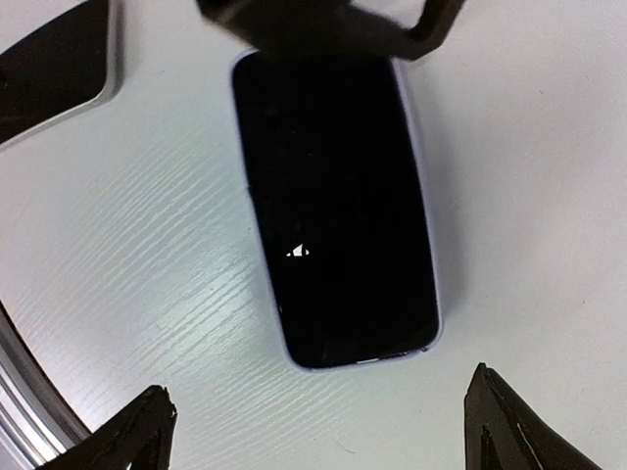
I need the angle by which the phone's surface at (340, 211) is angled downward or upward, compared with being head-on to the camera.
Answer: 3 degrees down
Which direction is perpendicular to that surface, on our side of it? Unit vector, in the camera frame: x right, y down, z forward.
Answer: x=-0.04, y=0.12, z=-0.99
